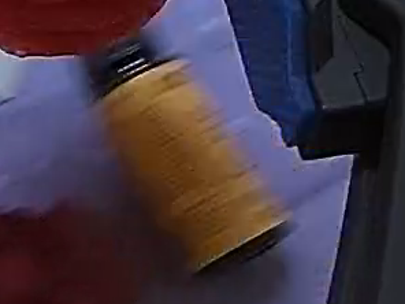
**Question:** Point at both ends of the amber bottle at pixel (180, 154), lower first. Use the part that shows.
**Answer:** (246, 262) and (116, 44)

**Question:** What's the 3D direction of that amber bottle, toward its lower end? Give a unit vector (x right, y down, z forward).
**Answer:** (0.50, 0.85, -0.17)

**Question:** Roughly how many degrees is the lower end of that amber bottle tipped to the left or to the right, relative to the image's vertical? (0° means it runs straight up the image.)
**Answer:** right by 31 degrees

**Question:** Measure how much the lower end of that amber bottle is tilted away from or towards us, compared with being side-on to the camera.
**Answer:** towards by 11 degrees

